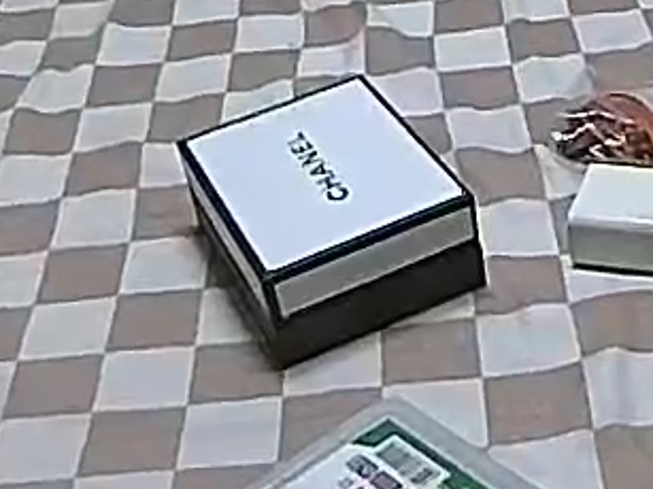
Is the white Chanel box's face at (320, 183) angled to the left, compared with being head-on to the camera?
Yes.

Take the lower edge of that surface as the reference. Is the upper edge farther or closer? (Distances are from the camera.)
Farther.

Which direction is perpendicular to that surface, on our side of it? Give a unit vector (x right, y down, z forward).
(-0.16, -0.76, -0.62)

